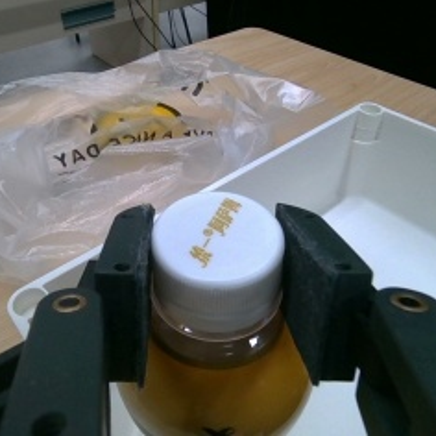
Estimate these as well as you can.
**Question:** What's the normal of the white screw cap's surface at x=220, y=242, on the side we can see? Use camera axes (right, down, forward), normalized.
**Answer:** (0.05, -0.78, -0.63)

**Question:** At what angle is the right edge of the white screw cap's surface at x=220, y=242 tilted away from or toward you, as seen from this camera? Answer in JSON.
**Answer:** {"direction": "away", "degrees": 5}

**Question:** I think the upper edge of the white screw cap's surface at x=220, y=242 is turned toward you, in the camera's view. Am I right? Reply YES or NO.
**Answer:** NO

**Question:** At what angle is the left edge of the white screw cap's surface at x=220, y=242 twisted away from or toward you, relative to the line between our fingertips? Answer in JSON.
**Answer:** {"direction": "away", "degrees": 1}

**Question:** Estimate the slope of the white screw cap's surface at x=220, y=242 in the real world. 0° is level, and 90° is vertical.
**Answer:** 4°

